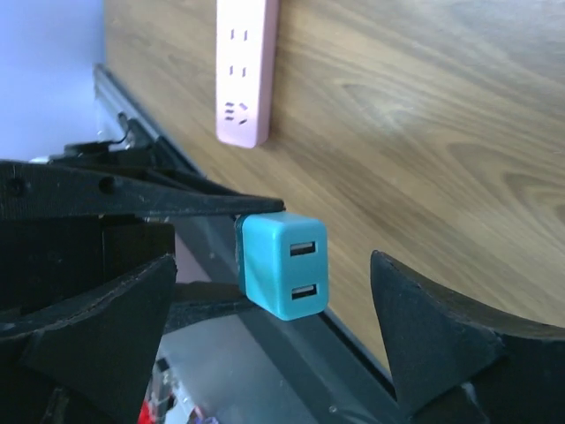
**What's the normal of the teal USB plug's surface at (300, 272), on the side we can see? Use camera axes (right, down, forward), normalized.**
(0.39, 0.10, -0.91)

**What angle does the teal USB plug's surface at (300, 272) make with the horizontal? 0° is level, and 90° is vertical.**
73 degrees

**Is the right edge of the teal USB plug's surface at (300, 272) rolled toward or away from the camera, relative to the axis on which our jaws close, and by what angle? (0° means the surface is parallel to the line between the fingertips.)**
24 degrees away from the camera

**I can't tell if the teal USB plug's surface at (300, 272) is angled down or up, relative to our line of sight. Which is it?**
down

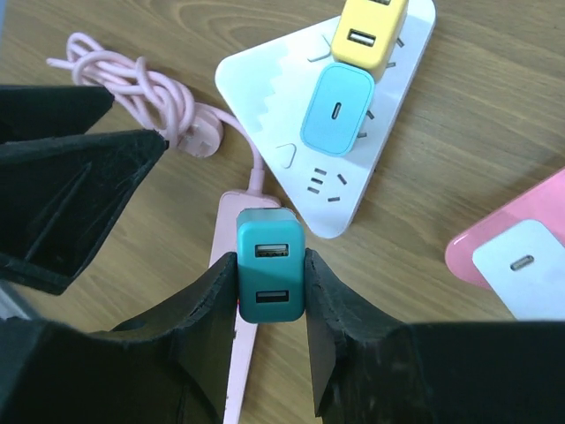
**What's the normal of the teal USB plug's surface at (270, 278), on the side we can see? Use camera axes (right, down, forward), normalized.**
(0.05, 0.10, -0.99)

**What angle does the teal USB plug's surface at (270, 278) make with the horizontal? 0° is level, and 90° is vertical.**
28 degrees

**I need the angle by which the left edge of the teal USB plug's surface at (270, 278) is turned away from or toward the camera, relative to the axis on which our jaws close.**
3 degrees toward the camera

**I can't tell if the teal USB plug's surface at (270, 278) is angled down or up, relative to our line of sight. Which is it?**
down

